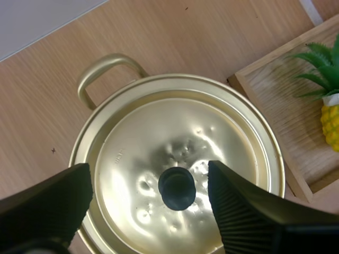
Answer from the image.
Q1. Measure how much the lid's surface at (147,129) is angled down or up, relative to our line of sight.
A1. 1 degree up

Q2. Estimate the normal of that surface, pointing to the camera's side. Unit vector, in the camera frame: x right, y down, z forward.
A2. x=-0.02, y=-0.03, z=-1.00

